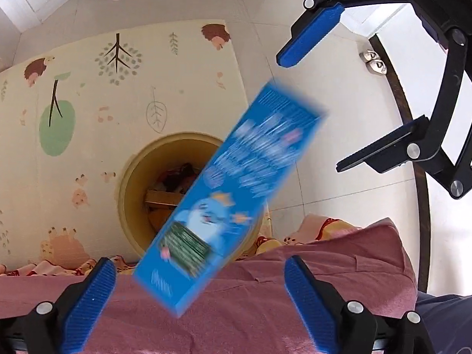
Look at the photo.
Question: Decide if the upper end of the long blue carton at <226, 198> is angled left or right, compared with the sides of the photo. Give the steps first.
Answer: Ends: upper <294, 95>; lower <153, 299>
Result: Right.

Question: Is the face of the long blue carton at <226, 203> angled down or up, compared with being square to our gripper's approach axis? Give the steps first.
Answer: Normal (right, down, forward): [-0.25, -0.09, -0.96]
Fingers: [-0.16, -0.18, 0.97]
Result: Up.

